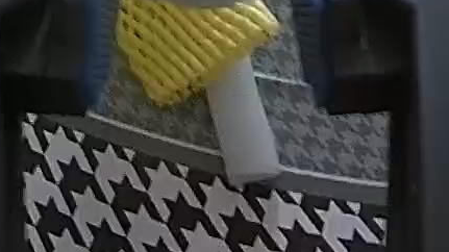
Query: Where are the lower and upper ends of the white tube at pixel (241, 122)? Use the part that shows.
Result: (255, 182) and (227, 60)
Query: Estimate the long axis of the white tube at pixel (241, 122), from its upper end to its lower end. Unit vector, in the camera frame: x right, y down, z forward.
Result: (0.18, 0.92, -0.34)
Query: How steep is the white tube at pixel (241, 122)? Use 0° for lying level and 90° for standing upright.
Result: 4°
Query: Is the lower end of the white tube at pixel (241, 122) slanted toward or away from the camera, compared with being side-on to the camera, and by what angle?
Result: 20° toward
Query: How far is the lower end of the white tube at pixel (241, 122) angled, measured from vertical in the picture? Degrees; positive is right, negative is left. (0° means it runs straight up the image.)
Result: 13
